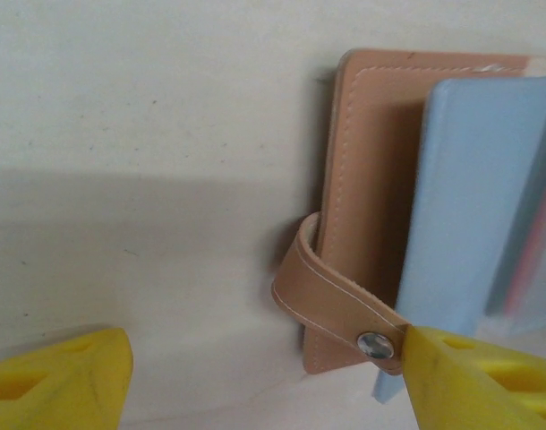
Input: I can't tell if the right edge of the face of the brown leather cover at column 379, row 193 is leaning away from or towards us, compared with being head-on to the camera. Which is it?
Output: away
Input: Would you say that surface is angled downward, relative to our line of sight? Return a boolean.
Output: true
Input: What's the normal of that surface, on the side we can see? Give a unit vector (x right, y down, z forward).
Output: [0.47, 0.35, -0.81]
